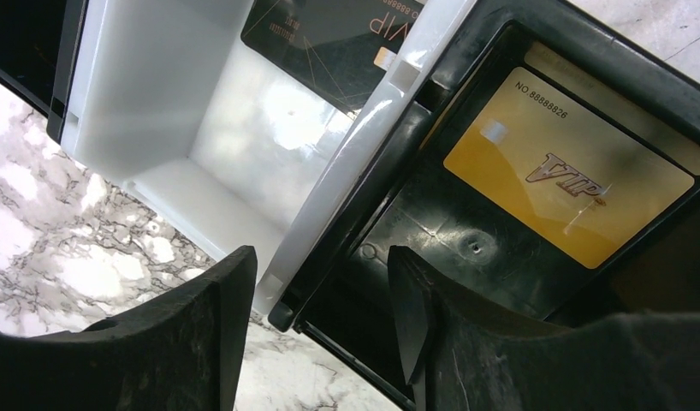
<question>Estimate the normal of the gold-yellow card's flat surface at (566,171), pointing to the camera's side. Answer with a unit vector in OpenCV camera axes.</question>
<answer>[-0.32, 0.30, -0.90]</answer>
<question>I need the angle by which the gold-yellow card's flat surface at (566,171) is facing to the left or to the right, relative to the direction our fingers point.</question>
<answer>To the left by 24°.</answer>
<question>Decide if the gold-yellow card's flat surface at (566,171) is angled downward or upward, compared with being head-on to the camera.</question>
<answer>Downward.</answer>
